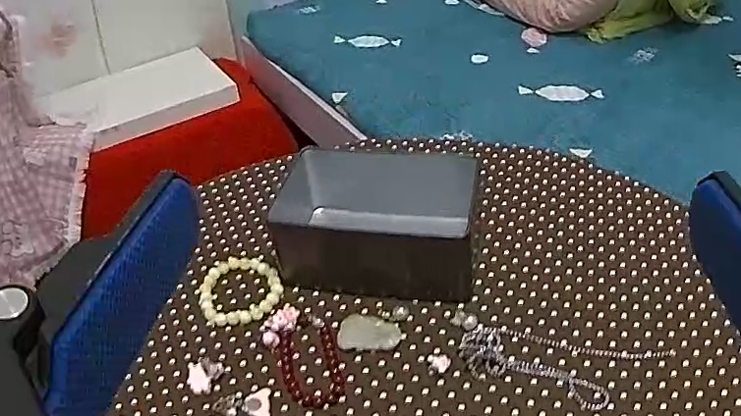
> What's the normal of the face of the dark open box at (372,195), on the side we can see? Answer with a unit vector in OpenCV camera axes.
(-0.10, -0.79, -0.61)
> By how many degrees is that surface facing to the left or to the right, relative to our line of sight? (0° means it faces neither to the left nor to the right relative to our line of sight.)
10 degrees left
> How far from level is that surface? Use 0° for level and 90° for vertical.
1 degree
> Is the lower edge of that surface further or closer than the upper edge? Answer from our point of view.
closer
